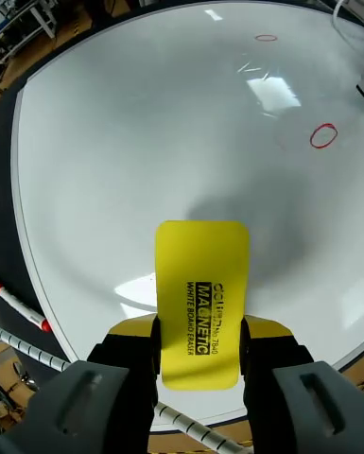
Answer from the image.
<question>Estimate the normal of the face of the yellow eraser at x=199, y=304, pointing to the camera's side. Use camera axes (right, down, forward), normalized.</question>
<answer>x=-0.07, y=-0.07, z=-0.99</answer>
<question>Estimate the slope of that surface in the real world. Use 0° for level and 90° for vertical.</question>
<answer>3°.</answer>
